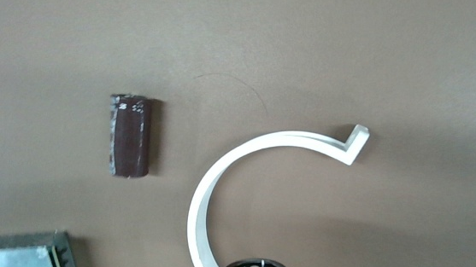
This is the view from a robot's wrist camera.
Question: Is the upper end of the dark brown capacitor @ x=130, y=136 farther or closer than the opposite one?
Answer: closer

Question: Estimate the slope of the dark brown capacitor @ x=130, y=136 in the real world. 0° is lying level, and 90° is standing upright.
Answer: 0 deg

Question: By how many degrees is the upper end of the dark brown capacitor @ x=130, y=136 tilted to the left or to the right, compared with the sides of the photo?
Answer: right by 1 deg

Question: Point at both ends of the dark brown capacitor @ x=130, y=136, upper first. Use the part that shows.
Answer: x=131, y=95 and x=130, y=177

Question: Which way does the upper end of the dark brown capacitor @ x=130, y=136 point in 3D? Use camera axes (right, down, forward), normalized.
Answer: x=0.09, y=-0.99, z=-0.12

